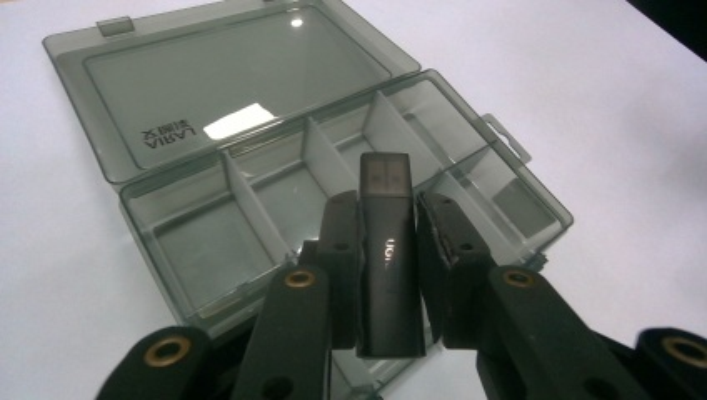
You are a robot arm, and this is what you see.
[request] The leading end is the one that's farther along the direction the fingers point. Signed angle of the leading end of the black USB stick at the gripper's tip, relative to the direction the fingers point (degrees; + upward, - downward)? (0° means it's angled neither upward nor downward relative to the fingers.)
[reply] 38
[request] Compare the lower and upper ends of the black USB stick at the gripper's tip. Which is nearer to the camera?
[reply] Lower
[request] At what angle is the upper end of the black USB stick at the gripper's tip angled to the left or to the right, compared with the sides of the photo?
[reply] Left by 3 degrees
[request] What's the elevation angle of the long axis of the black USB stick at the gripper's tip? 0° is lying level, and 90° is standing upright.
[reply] 6 degrees
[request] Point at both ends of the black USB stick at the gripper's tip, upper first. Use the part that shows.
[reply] (382,153) and (392,357)
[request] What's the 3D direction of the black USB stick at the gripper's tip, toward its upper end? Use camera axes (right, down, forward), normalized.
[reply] (0.01, -0.83, 0.56)
